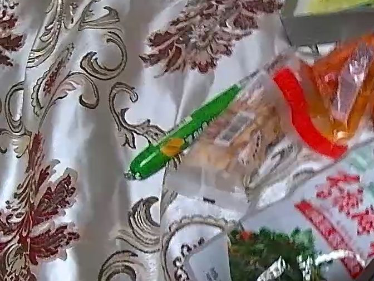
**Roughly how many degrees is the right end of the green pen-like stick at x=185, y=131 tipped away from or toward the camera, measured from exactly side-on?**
10° away from the camera.

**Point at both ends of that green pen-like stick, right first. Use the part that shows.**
x=244, y=84 and x=130, y=182

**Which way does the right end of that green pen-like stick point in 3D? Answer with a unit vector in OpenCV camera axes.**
(0.77, -0.62, 0.16)

